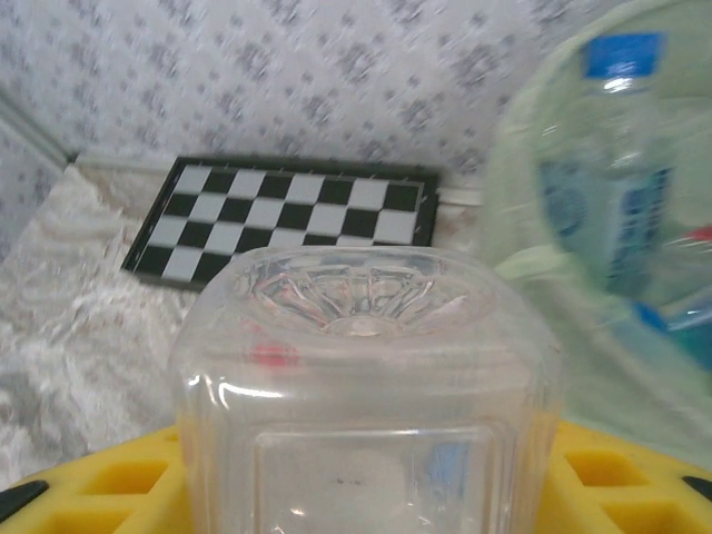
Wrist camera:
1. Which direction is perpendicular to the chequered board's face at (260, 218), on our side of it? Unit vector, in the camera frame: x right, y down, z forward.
x=-0.17, y=-0.46, z=-0.87
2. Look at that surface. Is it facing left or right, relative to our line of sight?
Left.
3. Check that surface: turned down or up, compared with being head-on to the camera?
Up.
